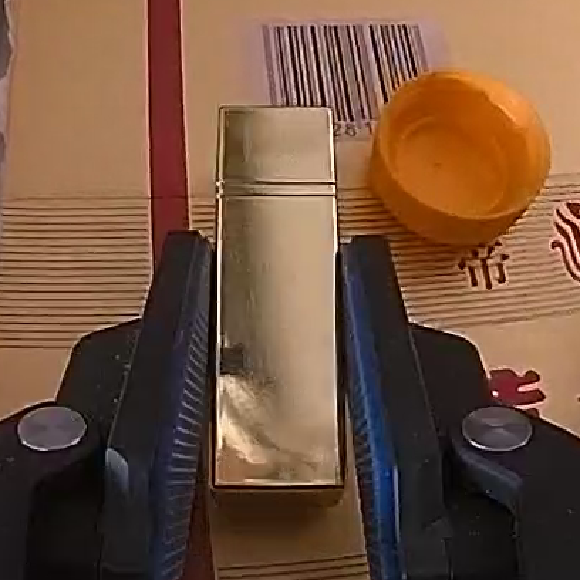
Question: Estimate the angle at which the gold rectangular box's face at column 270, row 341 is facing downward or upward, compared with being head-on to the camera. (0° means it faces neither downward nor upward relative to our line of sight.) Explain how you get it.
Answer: Normal (right, down, forward): x=-0.01, y=-0.26, z=-0.97
Result: upward by 12 degrees

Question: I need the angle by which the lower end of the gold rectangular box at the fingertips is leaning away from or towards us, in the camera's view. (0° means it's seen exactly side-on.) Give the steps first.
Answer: Ends: lower column 280, row 499; upper column 276, row 107
Axis, upper to lower (right, down, forward): x=0.02, y=0.96, z=-0.26
Result: towards us by 15 degrees

